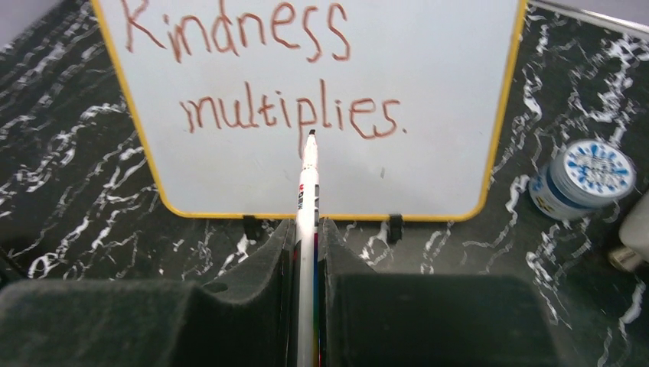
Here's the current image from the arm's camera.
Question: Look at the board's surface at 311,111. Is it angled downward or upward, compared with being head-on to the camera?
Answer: downward

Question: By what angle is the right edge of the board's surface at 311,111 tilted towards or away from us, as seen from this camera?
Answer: 9° towards us

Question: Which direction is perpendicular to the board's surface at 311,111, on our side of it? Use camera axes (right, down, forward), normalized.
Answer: x=-0.11, y=0.49, z=-0.86

